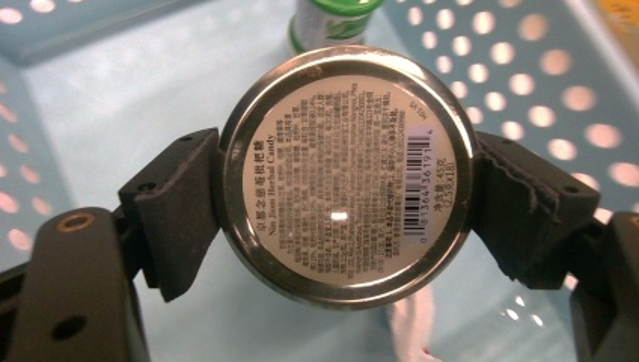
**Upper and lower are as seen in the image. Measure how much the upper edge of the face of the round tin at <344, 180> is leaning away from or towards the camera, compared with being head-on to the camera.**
7 degrees towards.

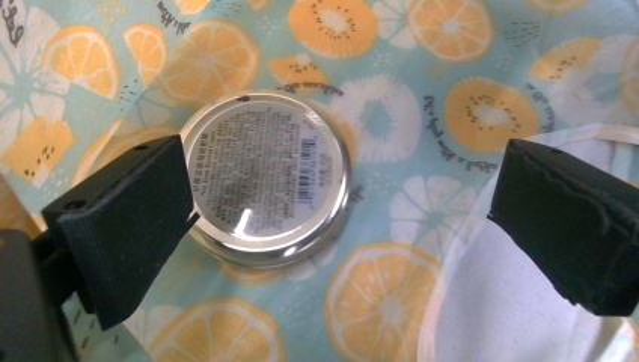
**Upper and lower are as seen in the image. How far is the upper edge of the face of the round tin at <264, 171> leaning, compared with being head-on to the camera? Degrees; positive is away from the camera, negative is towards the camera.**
19

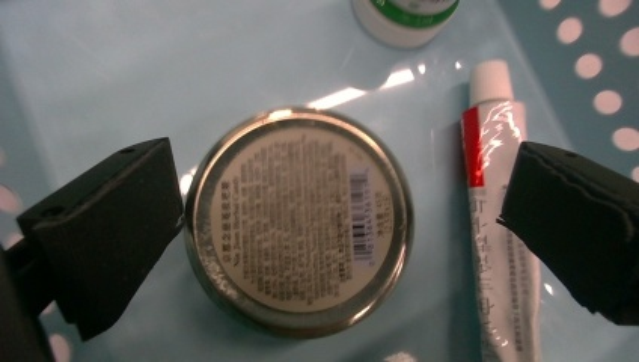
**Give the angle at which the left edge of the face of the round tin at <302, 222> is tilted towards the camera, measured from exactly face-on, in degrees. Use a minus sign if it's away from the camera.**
4

